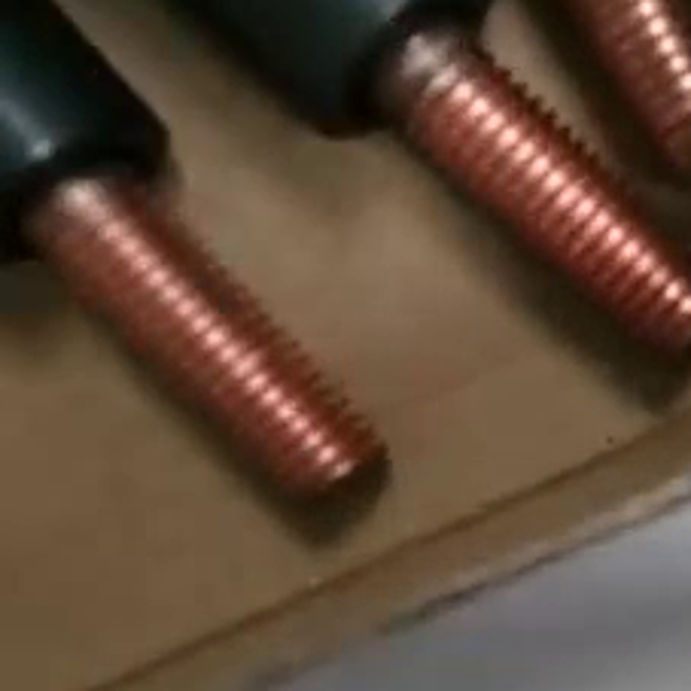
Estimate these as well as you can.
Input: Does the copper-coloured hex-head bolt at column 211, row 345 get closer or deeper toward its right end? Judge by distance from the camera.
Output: Closer.
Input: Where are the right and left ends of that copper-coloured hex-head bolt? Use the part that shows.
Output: column 359, row 484 and column 50, row 190
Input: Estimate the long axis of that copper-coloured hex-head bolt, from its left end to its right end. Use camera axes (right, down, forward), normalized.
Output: x=0.68, y=0.72, z=-0.17
